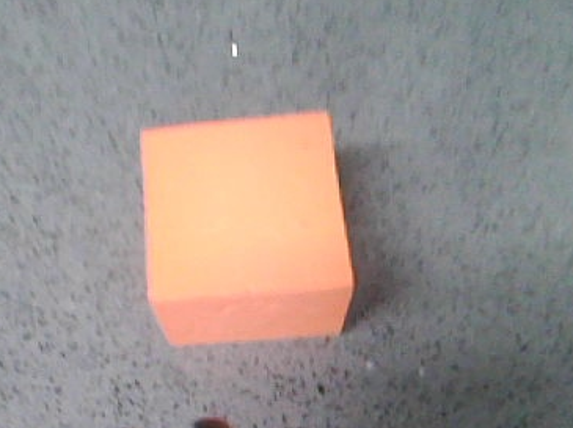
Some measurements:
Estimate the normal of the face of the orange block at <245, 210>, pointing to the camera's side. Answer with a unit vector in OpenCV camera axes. x=0.02, y=-0.42, z=-0.91
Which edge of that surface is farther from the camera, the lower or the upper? upper
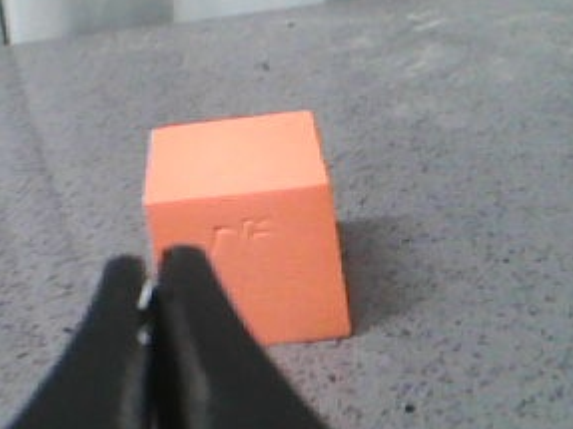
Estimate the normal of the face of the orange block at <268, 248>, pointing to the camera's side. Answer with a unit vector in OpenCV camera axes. x=0.06, y=0.51, z=-0.86
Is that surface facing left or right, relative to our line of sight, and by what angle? 3° right
